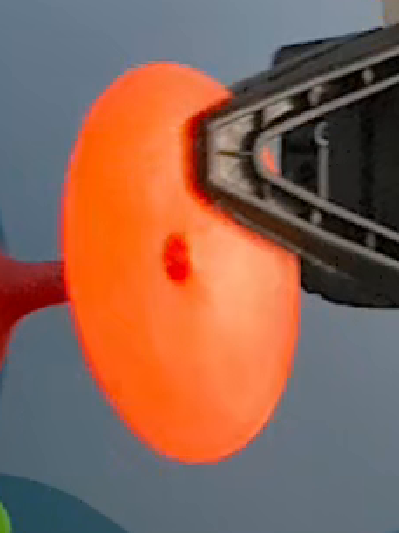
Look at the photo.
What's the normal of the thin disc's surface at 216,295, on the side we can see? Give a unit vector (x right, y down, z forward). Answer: x=0.71, y=-0.11, z=-0.69
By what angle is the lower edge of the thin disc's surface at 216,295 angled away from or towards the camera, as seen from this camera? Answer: towards the camera by 8°
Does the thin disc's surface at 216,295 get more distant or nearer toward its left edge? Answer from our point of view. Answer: nearer
